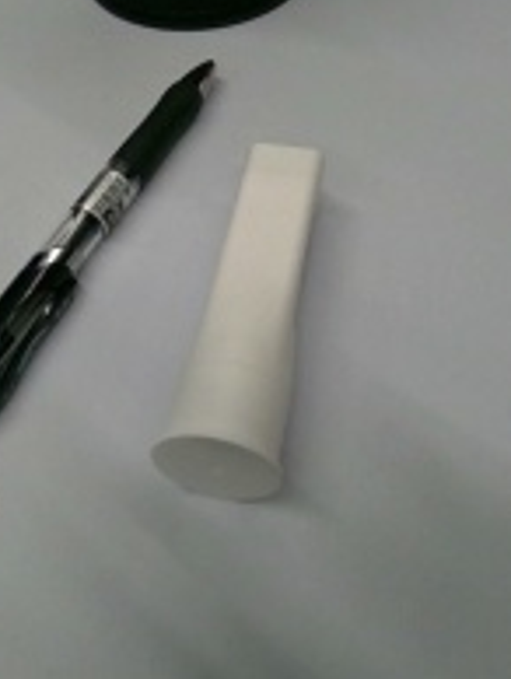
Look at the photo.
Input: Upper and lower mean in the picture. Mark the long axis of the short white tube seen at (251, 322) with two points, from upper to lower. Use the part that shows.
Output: (288, 145) and (214, 497)
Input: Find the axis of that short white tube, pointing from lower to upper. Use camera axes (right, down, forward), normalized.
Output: x=0.16, y=-0.80, z=0.58
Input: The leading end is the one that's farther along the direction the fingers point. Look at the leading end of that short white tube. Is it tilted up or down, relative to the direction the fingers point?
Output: Up.
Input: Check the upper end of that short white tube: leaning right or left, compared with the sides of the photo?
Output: Right.
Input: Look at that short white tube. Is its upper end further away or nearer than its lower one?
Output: Further away.
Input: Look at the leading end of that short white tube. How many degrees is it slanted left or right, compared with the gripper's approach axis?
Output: Right by 15 degrees.
